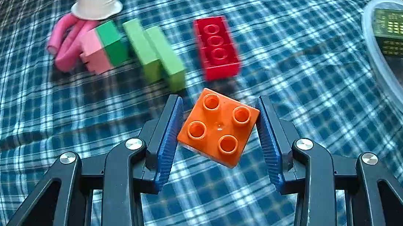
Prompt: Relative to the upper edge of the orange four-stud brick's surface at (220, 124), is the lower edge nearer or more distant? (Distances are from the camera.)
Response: nearer

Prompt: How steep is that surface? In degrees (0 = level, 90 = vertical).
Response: 6°

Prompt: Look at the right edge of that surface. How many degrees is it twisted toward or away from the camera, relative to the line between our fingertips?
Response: 1° toward the camera

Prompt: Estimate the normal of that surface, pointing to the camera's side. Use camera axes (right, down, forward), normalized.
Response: [-0.07, -0.32, -0.95]

